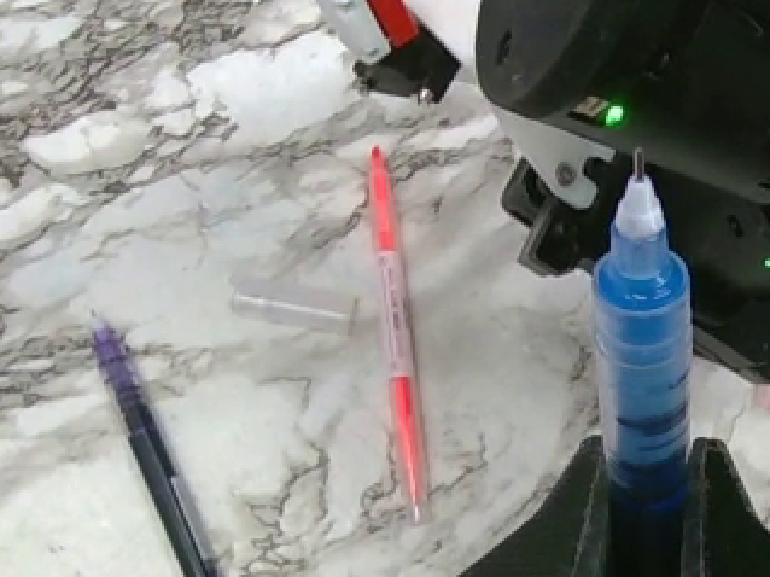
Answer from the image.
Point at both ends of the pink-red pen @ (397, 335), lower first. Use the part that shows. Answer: (419, 520) and (376, 148)
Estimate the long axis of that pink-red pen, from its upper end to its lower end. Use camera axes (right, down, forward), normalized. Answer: (0.10, 0.95, -0.30)
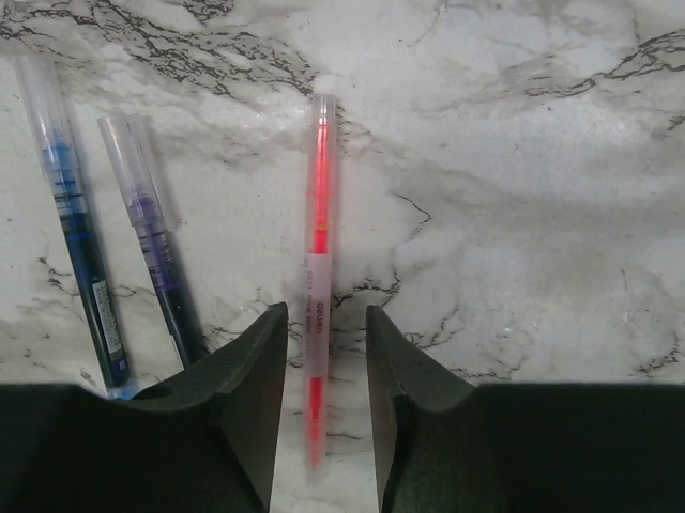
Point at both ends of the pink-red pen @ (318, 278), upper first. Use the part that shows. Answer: (324, 94) and (312, 468)
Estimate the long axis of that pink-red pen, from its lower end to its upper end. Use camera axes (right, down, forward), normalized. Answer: (0.04, -0.97, -0.22)
